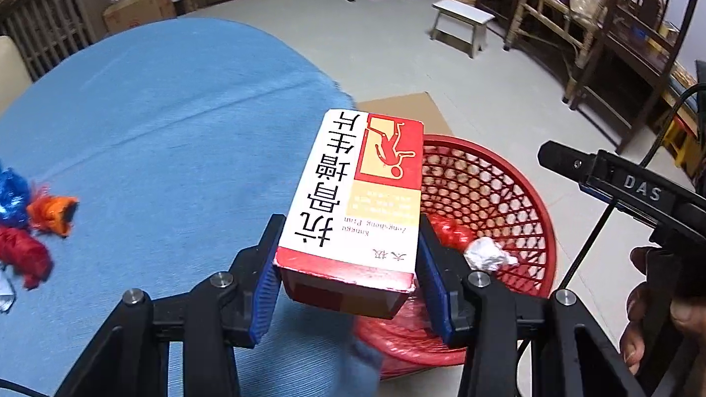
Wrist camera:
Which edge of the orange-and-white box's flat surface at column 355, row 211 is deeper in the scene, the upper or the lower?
the upper edge
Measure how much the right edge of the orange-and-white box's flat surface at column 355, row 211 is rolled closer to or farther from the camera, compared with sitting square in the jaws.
farther from the camera by 1°
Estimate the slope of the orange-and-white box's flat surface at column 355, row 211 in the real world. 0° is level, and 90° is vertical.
4°
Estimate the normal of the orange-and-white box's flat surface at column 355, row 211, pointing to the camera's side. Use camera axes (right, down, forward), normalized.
(0.06, -0.53, -0.85)
